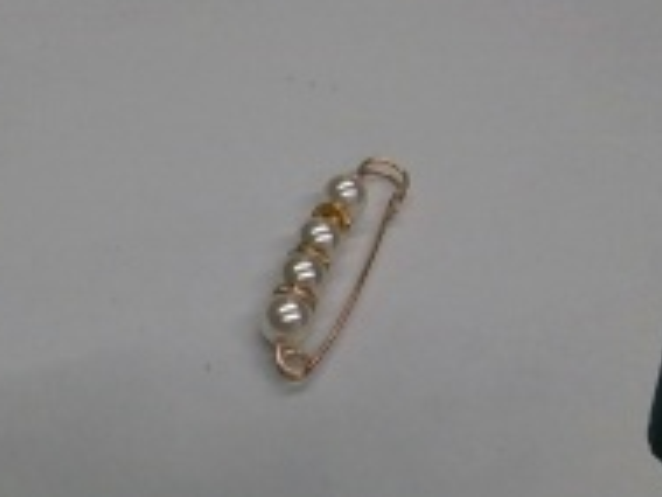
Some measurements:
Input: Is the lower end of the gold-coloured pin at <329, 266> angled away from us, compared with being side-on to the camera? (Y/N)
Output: N
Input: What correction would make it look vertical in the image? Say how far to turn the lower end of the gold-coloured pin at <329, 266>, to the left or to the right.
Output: Turn it 26 deg right
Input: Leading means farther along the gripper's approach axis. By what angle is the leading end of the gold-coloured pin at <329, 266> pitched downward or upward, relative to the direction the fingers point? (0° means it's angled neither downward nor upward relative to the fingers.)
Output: 31 deg up
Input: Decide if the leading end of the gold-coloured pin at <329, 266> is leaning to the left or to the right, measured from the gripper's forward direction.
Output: Right
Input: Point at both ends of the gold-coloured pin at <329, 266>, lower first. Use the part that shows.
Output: <276, 373> and <383, 157>
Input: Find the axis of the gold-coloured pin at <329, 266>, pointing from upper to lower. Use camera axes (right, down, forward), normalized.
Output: (-0.32, 0.65, -0.69)
